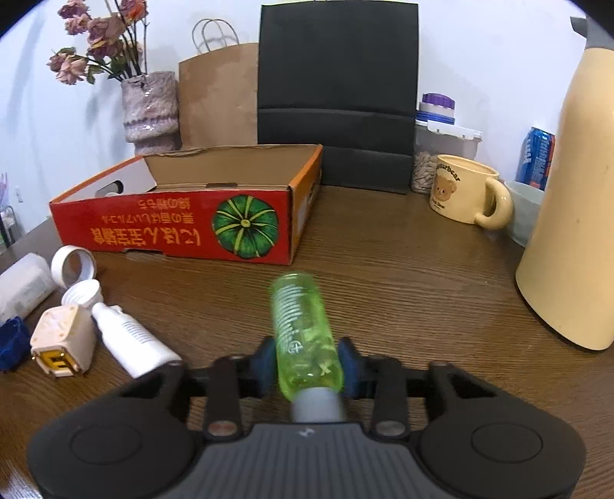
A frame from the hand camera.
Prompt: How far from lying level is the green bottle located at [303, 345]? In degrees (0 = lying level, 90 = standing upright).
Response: 3°

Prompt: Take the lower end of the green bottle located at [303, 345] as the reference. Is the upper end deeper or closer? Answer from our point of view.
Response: Deeper

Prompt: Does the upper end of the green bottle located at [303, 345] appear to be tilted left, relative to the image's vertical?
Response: Yes

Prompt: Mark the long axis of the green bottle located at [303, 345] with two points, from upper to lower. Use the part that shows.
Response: [290, 273] and [317, 415]

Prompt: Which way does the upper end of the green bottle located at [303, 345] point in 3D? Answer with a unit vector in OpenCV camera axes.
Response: (-0.15, -0.46, 0.88)

